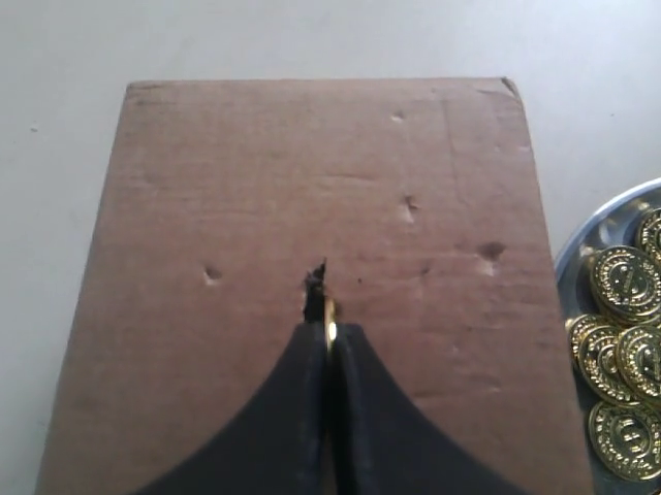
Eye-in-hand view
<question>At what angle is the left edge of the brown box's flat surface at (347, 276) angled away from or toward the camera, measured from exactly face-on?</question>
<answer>2 deg away from the camera.</answer>
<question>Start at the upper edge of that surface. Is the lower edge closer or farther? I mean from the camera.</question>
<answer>Closer.</answer>
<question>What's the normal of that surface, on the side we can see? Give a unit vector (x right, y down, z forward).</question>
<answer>(-0.07, -0.39, -0.92)</answer>
